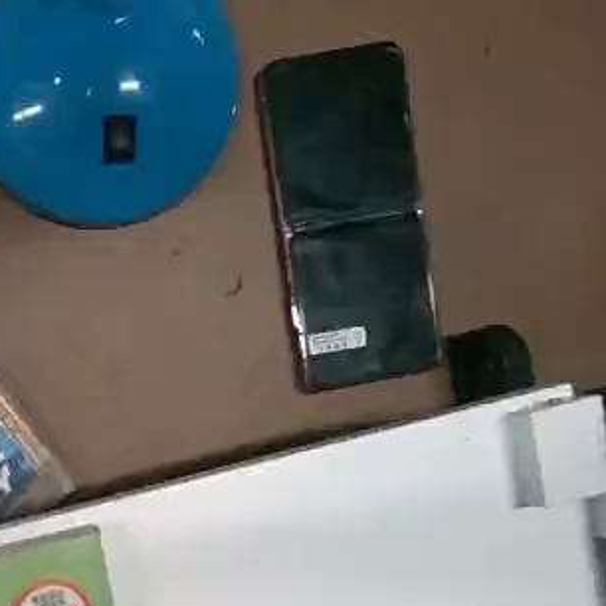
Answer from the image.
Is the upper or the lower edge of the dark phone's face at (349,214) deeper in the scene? the upper edge
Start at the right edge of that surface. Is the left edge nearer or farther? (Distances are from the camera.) nearer
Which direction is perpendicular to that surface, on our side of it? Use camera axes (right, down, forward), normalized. [0.41, -0.13, -0.90]
